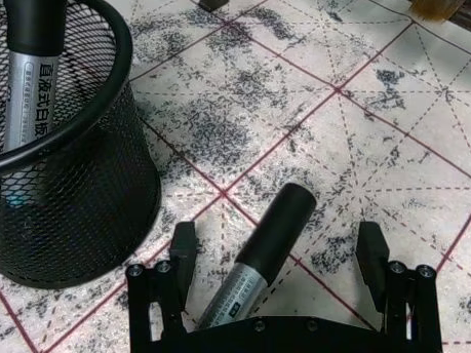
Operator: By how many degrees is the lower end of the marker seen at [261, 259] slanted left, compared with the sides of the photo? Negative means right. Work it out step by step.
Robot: Ends: lower [211, 338]; upper [306, 189]
Result: 33
